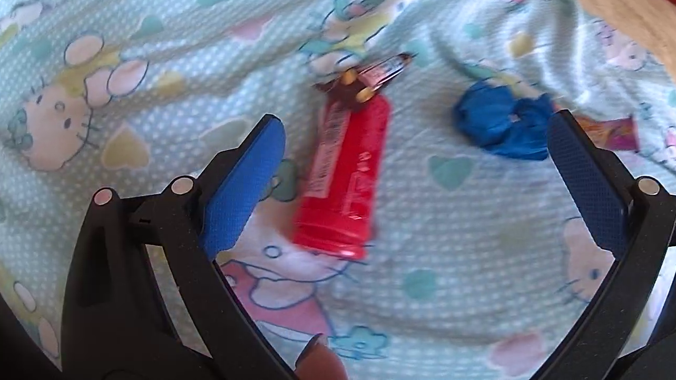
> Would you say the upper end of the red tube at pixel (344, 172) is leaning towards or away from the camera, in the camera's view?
away
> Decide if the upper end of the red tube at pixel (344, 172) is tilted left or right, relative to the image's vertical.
right
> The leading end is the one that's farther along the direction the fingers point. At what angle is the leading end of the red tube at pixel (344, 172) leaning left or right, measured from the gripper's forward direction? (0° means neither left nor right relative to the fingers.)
right by 7 degrees
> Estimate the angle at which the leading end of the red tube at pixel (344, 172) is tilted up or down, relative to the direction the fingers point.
up by 25 degrees
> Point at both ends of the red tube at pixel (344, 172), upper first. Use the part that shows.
(364, 90) and (326, 253)
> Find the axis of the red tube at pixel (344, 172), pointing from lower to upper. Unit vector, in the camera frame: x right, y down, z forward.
(0.23, -0.92, 0.32)
